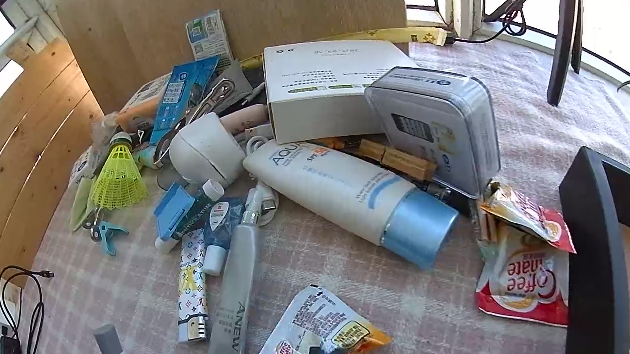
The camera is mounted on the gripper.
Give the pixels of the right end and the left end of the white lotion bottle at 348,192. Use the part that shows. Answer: 443,243 and 248,150
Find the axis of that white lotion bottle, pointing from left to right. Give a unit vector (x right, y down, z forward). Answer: [0.77, 0.35, -0.54]
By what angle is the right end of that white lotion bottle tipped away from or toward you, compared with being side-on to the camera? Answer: 29 degrees toward
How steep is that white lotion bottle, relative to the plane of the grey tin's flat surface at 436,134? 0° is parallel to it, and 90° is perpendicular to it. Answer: 11 degrees
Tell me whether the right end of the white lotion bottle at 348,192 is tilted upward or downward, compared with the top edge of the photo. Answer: down
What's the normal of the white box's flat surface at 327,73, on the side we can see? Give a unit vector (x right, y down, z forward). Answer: [-0.04, -0.71, -0.70]
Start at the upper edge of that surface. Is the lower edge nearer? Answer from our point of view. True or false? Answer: true
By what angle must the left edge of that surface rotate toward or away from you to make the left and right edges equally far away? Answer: turn it 1 degree toward me
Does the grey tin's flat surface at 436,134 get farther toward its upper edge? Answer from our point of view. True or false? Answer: false
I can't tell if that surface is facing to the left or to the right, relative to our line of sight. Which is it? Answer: left
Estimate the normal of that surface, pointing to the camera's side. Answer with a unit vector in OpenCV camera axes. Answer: [-0.69, 0.70, -0.18]
